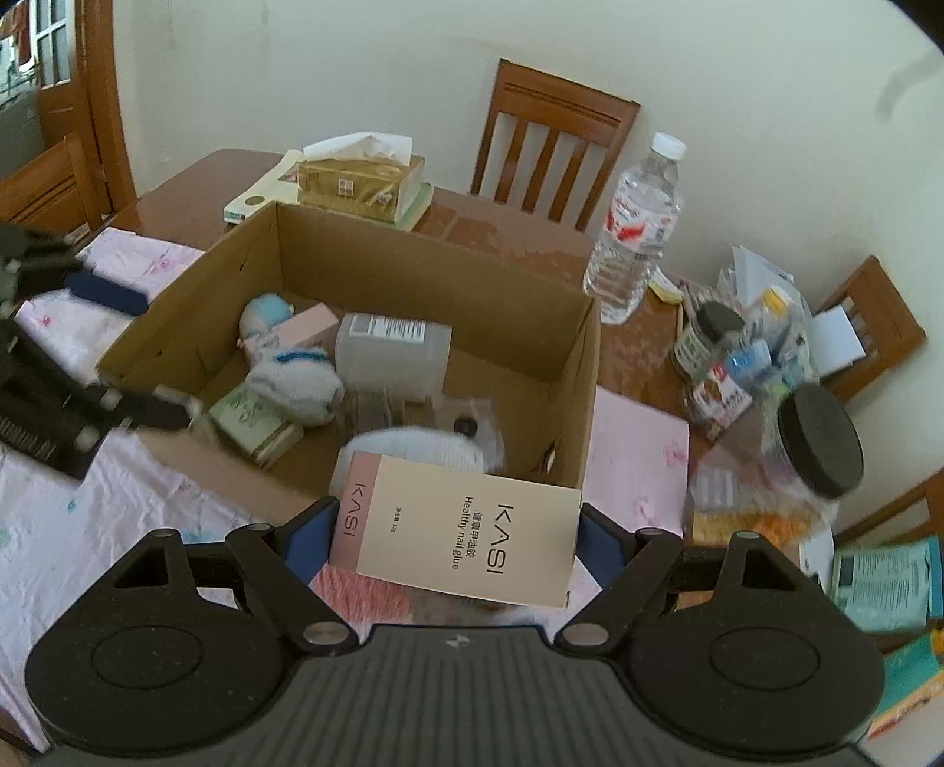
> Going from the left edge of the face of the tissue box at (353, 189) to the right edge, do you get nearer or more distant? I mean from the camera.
Nearer.
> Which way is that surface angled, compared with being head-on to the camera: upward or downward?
Downward.
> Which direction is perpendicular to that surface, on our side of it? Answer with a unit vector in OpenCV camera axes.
x=-0.20, y=0.68, z=-0.71
